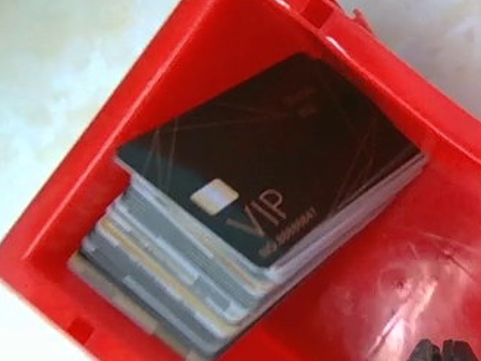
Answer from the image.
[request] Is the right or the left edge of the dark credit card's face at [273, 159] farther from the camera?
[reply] Right
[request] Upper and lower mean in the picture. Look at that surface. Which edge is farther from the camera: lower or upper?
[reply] Upper
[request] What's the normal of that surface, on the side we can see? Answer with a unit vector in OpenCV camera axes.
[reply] x=0.19, y=-0.58, z=-0.79
